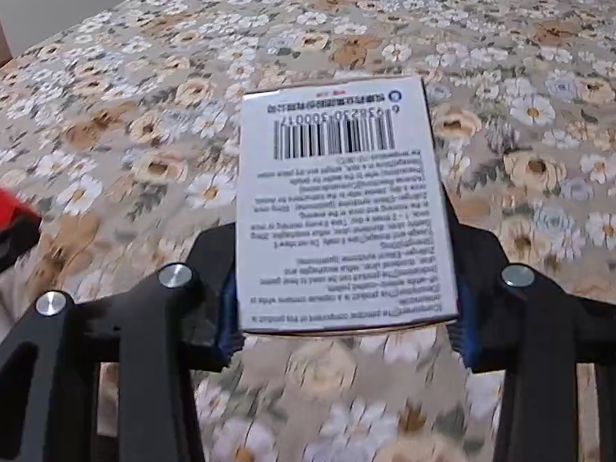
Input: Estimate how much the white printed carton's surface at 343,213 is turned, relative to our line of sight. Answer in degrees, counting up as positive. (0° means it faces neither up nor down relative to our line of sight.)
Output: 13
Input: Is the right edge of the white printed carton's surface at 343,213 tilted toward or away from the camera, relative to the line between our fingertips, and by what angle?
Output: 3° toward
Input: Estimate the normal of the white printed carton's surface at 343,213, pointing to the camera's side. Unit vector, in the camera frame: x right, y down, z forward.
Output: (-0.15, -0.19, -0.97)
